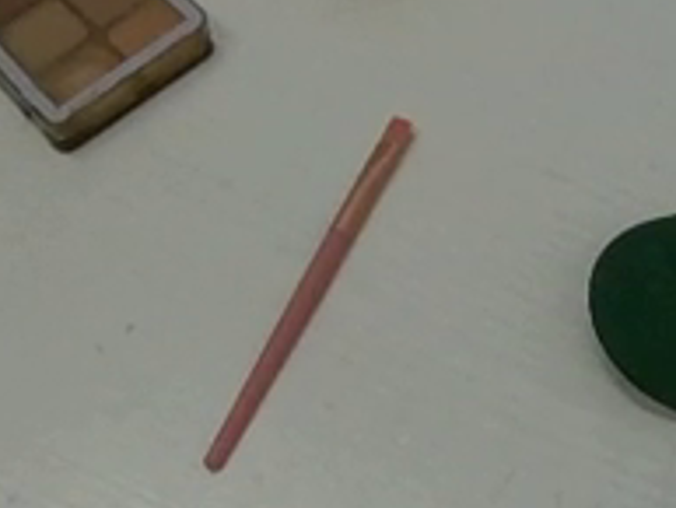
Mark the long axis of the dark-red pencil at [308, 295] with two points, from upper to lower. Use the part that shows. [406, 119] and [211, 471]
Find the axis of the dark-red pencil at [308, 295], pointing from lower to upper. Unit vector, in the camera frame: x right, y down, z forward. (0.44, -0.80, 0.40)
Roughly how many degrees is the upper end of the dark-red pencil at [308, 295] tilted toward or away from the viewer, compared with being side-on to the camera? Away from the viewer by 22°.
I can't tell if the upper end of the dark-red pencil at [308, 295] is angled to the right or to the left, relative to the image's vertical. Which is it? To the right.
